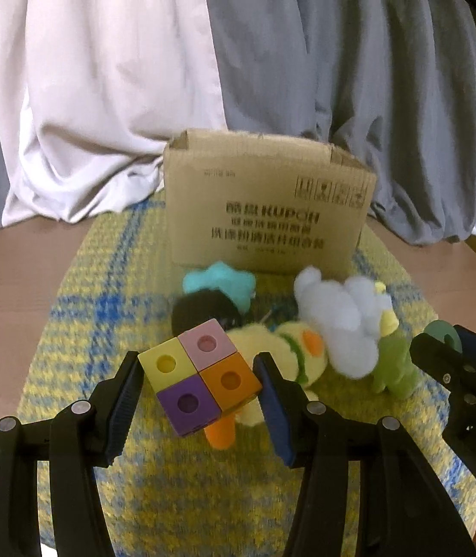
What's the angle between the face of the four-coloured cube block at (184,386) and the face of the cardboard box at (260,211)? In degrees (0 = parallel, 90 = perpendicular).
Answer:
80°
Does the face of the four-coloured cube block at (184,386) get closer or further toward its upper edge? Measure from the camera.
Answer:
Further
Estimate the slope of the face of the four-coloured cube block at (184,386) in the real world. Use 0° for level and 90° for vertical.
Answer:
12°
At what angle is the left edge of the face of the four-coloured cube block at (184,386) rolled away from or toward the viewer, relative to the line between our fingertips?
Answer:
Away from the viewer by 2°
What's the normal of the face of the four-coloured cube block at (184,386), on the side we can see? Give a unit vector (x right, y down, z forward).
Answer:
[0.10, -0.61, -0.79]
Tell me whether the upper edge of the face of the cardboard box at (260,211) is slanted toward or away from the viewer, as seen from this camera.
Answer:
Toward the viewer
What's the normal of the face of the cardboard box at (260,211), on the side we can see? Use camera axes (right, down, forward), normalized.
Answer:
[-0.03, 0.67, -0.74]
